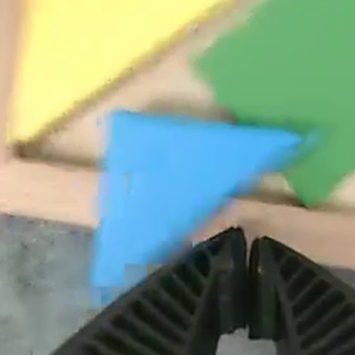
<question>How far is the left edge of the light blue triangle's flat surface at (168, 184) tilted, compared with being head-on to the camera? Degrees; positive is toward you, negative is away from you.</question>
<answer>-8</answer>
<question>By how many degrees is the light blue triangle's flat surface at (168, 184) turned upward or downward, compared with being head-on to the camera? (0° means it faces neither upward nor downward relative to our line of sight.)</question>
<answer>Downward by 10 degrees.</answer>
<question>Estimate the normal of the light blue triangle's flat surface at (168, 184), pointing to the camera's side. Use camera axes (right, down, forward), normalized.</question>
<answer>[-0.12, 0.17, -0.98]</answer>
